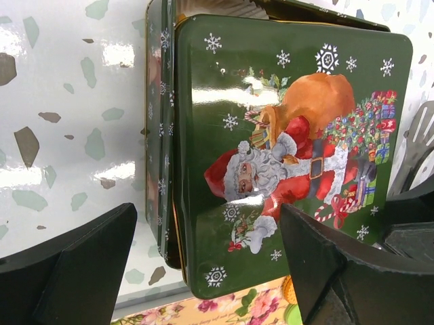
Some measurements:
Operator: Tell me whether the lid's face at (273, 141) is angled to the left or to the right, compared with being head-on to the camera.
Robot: right
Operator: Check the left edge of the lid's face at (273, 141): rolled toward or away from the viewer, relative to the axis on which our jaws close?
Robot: toward
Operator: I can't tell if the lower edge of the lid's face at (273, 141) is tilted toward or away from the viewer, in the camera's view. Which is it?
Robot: away
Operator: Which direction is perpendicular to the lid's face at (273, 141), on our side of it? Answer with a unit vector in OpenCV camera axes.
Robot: x=0.36, y=0.24, z=-0.90
